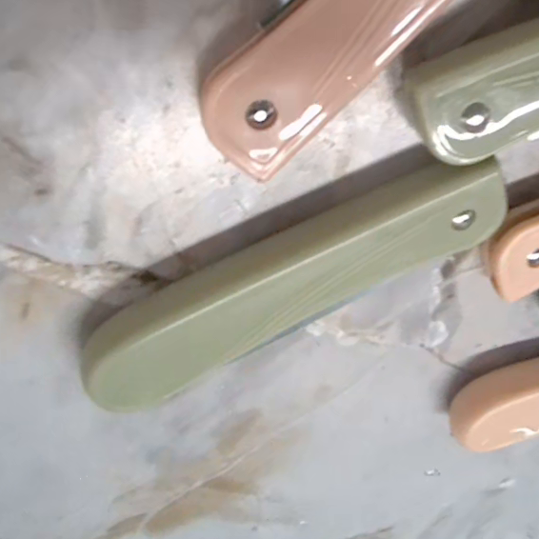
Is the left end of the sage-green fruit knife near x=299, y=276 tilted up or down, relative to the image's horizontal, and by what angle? down by 26°
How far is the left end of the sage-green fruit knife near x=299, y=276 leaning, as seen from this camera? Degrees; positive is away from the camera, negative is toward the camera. 3
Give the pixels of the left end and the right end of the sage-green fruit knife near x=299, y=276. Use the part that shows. x=83, y=380 and x=502, y=178
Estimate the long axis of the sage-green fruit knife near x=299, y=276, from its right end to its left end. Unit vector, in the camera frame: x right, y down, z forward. x=-0.91, y=0.40, z=0.09
